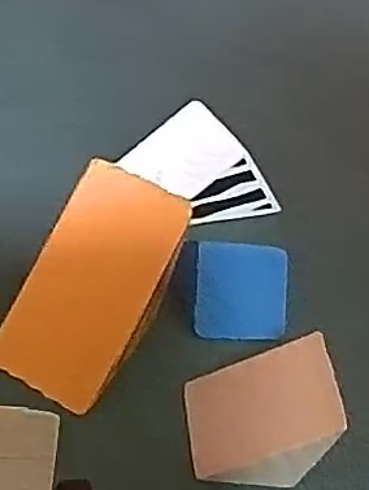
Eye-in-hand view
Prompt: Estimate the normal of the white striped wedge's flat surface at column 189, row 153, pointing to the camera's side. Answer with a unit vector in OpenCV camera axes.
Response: [-0.33, -0.39, -0.86]

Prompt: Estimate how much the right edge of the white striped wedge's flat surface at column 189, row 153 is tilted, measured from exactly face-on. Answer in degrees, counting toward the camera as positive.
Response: 23

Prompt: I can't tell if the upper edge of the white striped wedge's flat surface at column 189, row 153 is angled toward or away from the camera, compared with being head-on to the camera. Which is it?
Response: away

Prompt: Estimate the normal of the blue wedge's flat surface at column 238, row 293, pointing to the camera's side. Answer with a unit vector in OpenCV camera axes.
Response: [0.39, -0.14, -0.91]

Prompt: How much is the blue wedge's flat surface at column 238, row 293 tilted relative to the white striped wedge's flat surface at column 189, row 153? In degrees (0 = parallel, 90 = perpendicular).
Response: 45°

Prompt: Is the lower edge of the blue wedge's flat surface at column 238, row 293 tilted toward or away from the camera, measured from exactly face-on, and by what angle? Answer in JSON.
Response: {"direction": "toward", "degrees": 5}

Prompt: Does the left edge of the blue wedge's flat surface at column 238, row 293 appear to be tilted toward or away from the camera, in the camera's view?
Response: toward

